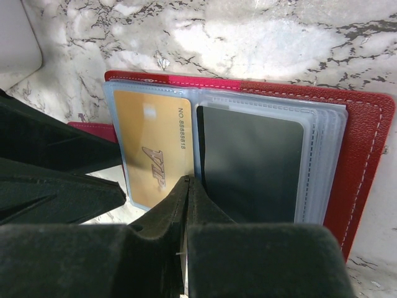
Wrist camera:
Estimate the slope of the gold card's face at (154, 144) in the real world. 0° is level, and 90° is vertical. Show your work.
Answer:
Normal (right, down, forward): x=-0.52, y=0.40, z=-0.75
Up: x=-0.59, y=0.35, z=-0.73
Result: 5 degrees
